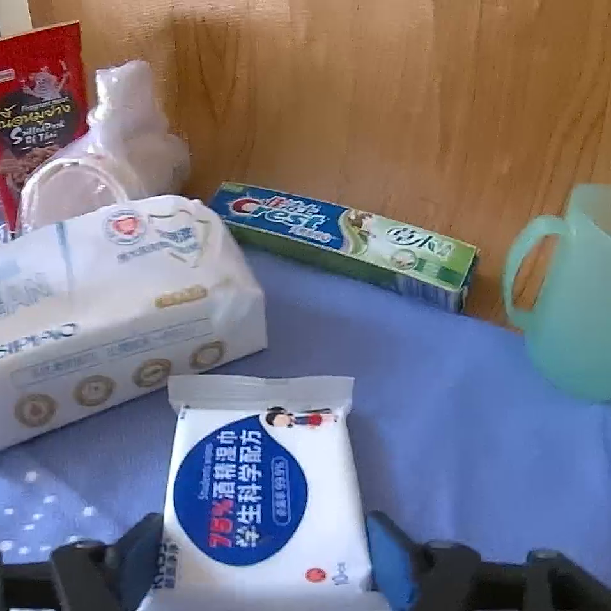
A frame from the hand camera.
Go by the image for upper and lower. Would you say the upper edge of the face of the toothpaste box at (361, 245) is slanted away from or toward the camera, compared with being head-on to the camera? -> Away from the camera.
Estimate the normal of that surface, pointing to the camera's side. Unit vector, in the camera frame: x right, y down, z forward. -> x=-0.18, y=-0.56, z=-0.81
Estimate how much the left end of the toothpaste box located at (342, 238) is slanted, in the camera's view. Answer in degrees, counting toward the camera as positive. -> -25
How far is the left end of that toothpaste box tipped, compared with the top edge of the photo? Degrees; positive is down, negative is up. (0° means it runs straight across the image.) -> -18
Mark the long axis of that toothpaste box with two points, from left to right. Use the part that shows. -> (211, 200) and (469, 286)
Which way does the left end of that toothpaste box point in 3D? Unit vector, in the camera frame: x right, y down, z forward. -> x=-0.85, y=-0.34, z=0.41
